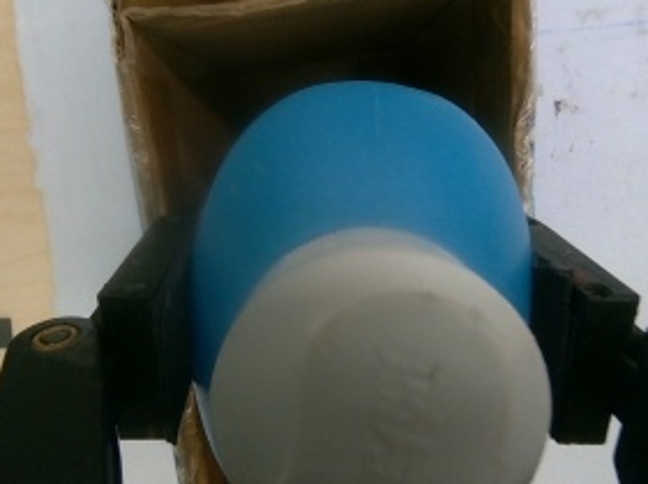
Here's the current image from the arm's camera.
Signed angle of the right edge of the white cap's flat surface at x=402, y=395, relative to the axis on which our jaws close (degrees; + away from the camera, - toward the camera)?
-2
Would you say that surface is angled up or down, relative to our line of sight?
down
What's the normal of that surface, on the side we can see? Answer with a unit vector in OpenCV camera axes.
[0.03, 0.13, -0.99]
